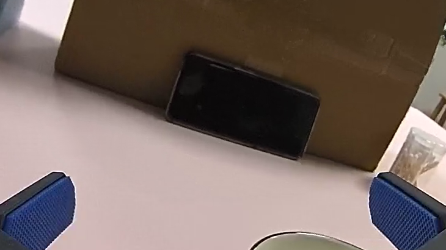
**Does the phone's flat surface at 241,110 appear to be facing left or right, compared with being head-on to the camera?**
right

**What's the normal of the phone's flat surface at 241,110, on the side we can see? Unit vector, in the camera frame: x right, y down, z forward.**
[0.22, 0.17, -0.96]

